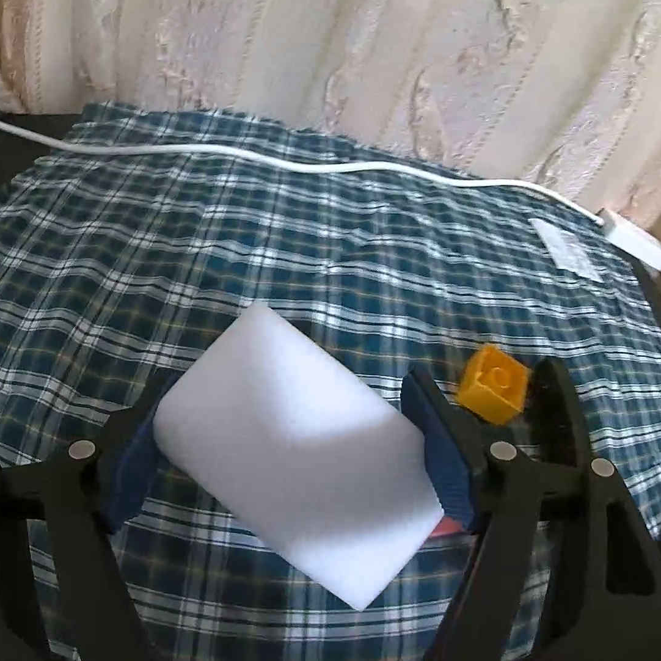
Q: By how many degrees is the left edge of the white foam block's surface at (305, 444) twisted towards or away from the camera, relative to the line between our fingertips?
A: 3 degrees towards the camera
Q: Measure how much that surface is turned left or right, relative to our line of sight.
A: 7 degrees right
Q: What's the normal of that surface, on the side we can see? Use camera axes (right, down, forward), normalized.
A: x=0.17, y=-0.40, z=-0.90
